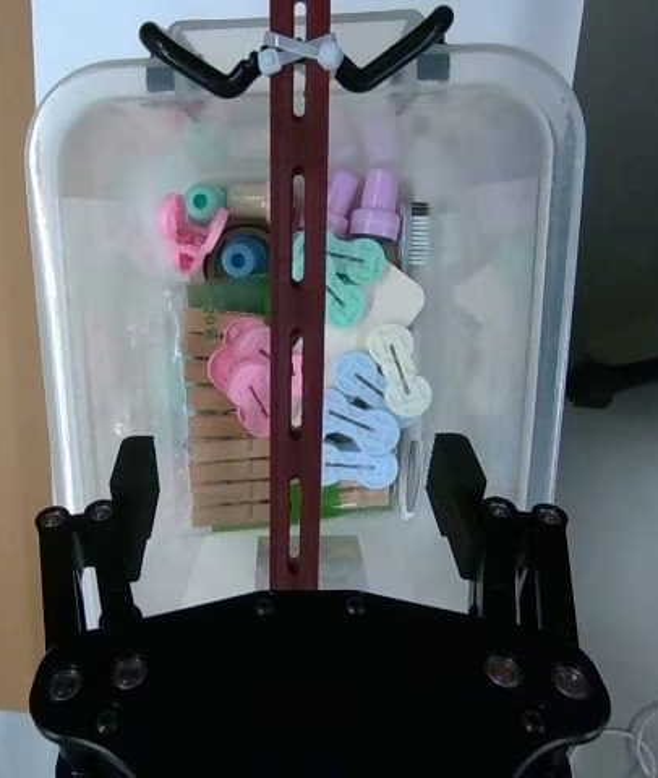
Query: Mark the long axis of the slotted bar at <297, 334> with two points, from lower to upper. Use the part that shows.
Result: <293, 588> and <300, 62>
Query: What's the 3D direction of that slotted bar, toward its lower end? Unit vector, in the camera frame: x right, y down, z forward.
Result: x=-0.03, y=0.95, z=0.32
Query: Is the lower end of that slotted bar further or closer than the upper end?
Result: Further
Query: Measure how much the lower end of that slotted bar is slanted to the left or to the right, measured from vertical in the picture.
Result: 1 degree left
